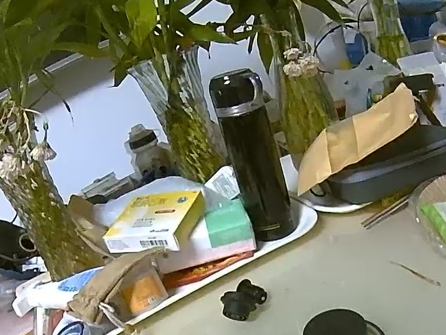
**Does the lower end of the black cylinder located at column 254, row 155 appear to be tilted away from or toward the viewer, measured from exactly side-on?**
away from the viewer

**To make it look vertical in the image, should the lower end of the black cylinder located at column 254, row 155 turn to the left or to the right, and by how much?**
turn it to the left by 16°

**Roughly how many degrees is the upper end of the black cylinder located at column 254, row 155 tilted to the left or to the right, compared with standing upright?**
to the right by 2°

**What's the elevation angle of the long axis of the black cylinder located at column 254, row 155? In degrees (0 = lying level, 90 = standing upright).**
88°

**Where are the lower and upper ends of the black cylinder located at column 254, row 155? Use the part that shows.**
column 277, row 239 and column 230, row 71

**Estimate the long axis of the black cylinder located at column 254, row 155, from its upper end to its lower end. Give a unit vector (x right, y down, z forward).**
(0.29, 0.91, 0.29)

